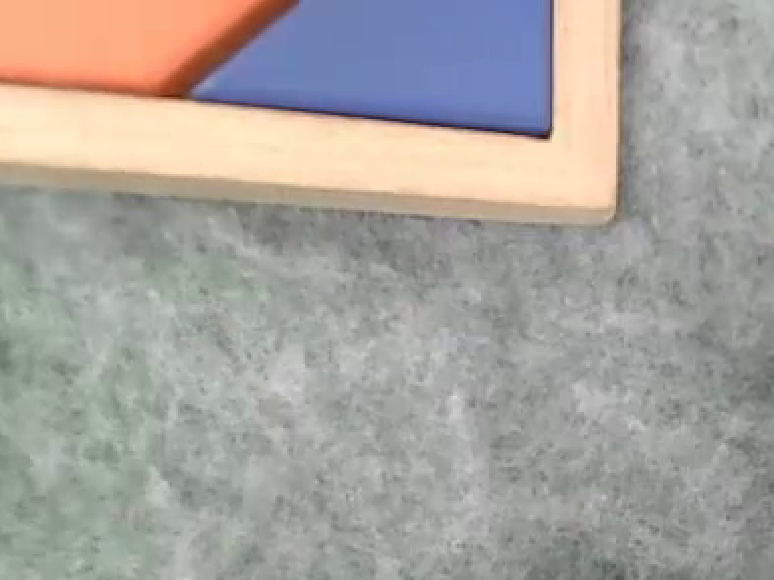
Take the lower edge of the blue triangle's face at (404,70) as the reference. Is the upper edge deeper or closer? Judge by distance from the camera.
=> deeper
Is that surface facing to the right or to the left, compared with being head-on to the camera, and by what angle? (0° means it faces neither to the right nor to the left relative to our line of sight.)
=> to the left by 1°
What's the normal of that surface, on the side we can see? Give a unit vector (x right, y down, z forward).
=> (-0.05, -0.28, -0.96)
